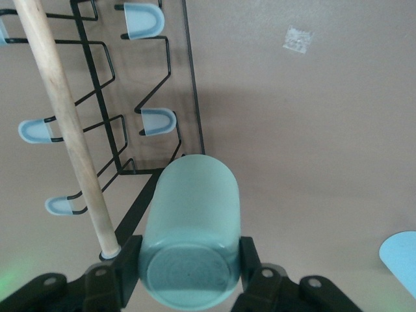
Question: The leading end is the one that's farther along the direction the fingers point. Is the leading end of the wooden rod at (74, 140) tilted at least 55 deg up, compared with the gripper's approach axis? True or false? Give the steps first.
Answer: Ends: lower (113, 256); upper (27, 0)
Axis, upper to lower (right, down, forward): [0.12, 0.92, 0.37]
Fingers: [0.00, -0.11, 0.99]
Result: false

